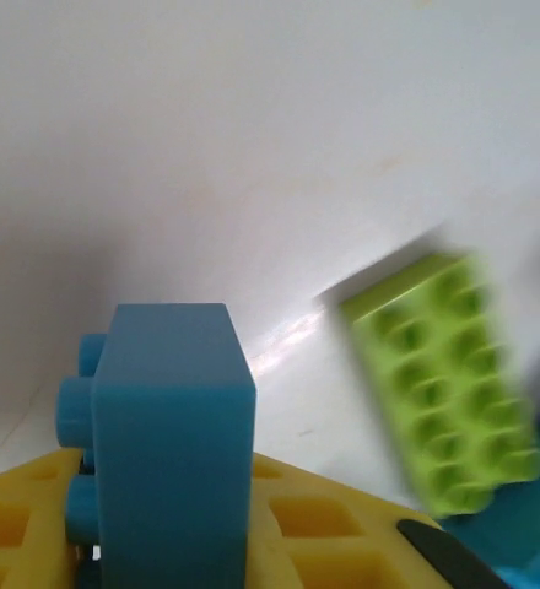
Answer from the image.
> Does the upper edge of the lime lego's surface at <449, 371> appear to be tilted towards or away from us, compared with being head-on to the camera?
Towards.
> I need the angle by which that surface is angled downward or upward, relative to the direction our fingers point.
Up by 13 degrees.
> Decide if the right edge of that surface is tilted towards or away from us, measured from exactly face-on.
Away.
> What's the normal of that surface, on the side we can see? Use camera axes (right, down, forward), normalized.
(0.37, 0.22, -0.90)
